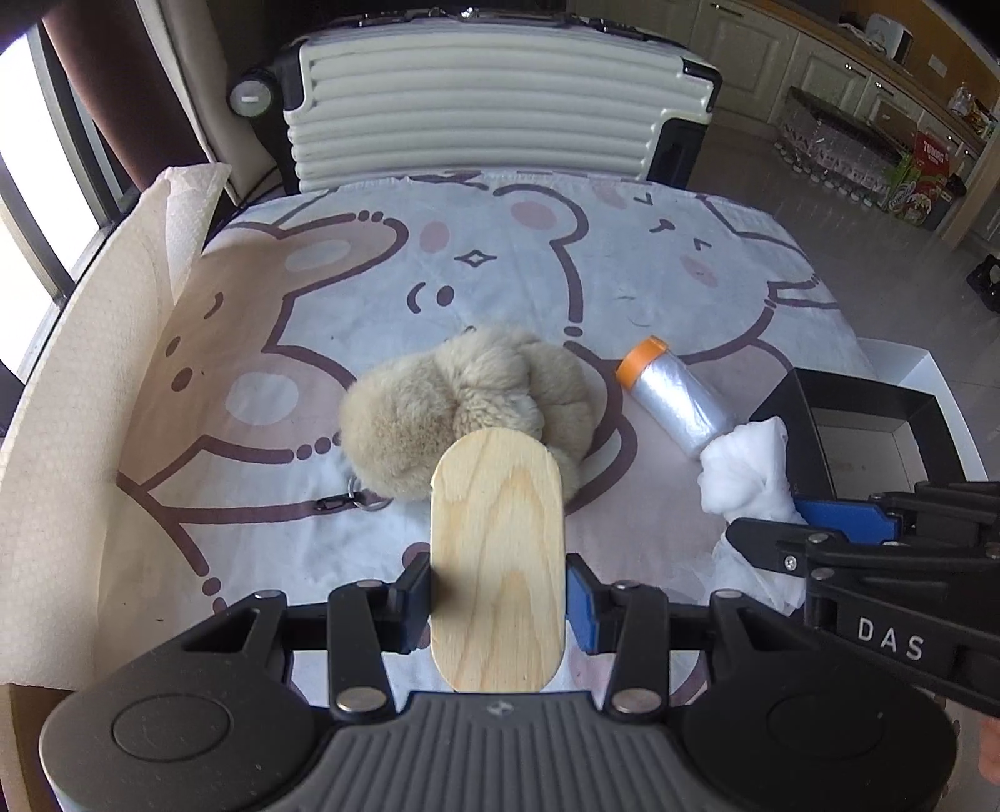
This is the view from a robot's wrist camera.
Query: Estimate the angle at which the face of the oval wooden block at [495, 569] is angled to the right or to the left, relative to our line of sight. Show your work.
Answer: Normal (right, down, forward): (-0.04, -0.26, -0.96)
Result: 3° left
